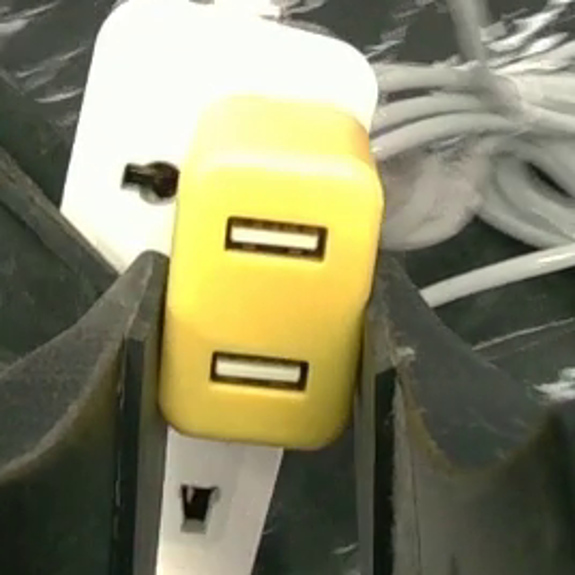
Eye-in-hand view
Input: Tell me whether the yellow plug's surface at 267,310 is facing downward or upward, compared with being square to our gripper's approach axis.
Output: Up
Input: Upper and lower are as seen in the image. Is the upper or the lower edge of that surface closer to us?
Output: Upper
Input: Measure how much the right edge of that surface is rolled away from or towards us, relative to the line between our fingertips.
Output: 1 deg away
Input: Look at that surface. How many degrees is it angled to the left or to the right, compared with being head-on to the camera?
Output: 2 deg left
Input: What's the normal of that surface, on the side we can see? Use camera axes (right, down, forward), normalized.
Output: x=-0.01, y=0.28, z=-0.96
